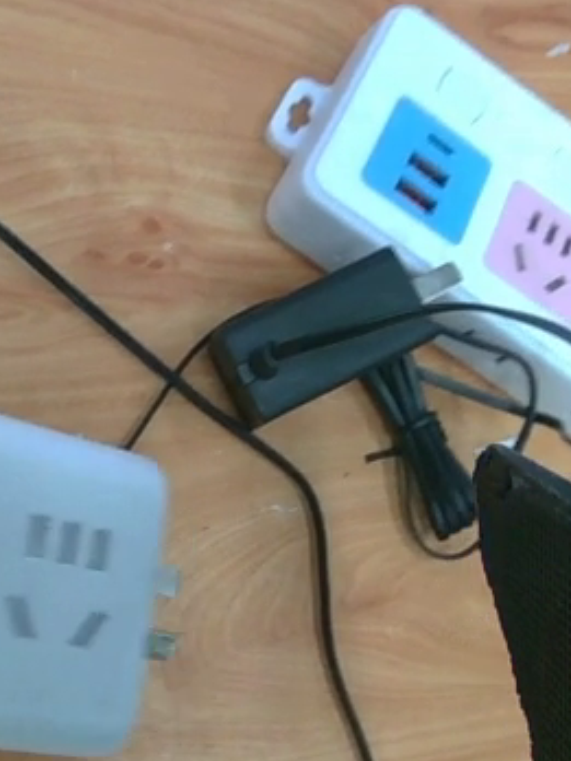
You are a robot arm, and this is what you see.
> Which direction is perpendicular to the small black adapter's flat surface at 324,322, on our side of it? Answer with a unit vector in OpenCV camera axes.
x=0.18, y=-0.04, z=-0.98
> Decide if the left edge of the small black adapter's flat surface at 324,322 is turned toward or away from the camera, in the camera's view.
toward
